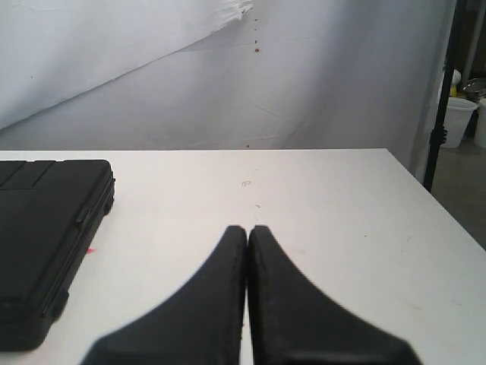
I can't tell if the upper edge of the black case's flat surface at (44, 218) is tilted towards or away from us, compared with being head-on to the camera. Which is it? away
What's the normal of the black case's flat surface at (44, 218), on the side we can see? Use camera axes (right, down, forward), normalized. [0.03, -0.88, -0.48]
